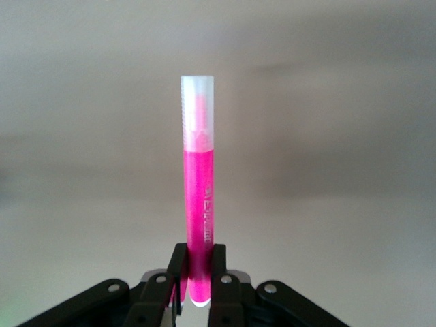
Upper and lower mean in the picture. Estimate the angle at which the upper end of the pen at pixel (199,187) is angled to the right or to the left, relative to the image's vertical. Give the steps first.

Ends: upper (197,75); lower (200,306)
Result: 1 degree to the left

